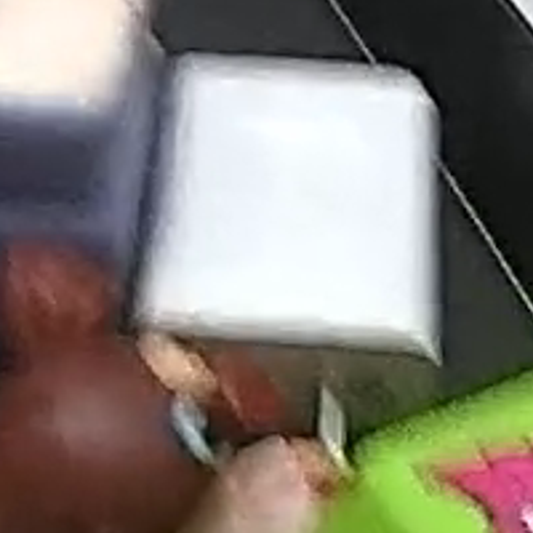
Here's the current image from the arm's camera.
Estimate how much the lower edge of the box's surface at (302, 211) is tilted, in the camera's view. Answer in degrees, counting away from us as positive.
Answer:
-46
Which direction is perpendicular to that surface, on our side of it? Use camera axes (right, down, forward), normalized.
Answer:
[0.08, -0.70, -0.71]
